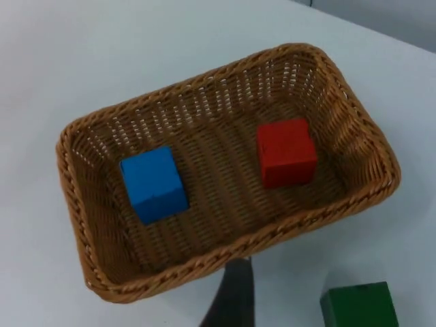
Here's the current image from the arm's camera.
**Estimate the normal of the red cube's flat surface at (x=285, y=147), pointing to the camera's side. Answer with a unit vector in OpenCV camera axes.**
x=-0.08, y=-0.46, z=-0.88

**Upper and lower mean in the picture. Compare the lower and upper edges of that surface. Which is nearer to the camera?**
Lower.

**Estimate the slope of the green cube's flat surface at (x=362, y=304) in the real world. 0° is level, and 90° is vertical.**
2°.

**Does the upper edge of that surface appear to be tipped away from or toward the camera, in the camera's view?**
Away.

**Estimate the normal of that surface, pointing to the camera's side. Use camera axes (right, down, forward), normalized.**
x=-0.09, y=-0.47, z=-0.88

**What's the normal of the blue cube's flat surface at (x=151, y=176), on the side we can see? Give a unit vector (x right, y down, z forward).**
x=-0.04, y=-0.47, z=-0.88

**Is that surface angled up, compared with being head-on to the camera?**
Yes.

